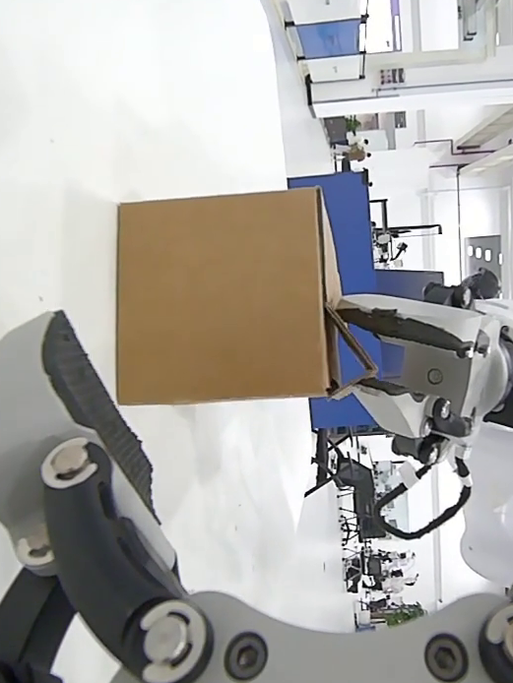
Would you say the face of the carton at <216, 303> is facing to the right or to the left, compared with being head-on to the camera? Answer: left
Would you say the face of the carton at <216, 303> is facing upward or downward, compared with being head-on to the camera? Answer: up
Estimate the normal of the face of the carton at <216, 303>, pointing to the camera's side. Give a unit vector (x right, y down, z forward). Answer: [-0.24, -0.07, -0.97]
